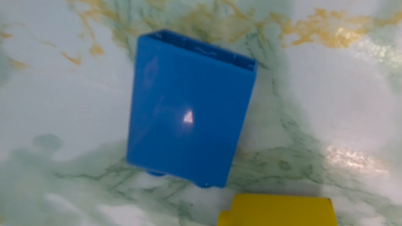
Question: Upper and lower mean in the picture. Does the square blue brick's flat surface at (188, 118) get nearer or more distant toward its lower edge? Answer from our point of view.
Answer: More distant.

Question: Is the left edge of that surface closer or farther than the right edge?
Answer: Farther.

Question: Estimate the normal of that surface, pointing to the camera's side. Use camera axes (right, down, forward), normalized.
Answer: (-0.25, 0.40, -0.88)

